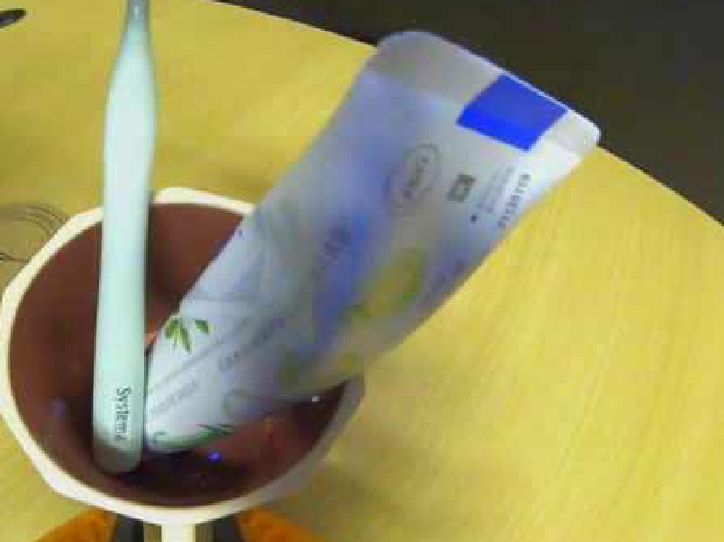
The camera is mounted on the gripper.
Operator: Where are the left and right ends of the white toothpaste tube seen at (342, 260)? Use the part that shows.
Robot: (138, 439) and (524, 67)
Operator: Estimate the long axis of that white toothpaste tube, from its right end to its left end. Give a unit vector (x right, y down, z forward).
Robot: (-0.64, 0.65, 0.42)
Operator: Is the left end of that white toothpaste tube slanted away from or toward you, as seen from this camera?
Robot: away
